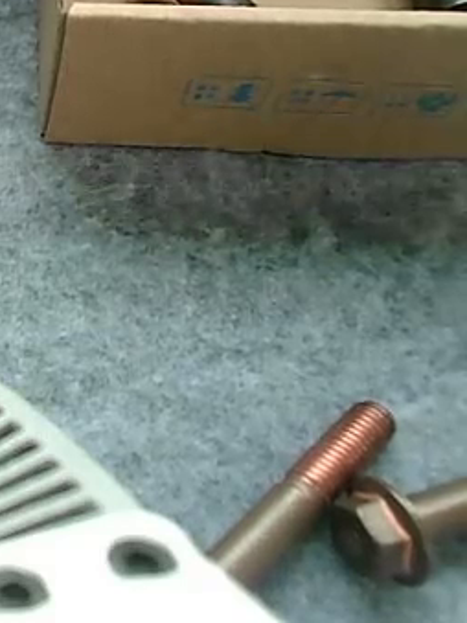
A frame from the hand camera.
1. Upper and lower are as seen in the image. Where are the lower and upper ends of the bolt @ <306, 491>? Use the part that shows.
<230, 575> and <381, 405>
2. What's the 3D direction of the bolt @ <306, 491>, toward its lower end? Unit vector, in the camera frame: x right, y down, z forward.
[-0.59, 0.61, -0.53]
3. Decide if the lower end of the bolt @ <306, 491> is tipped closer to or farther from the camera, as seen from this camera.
Closer to the camera
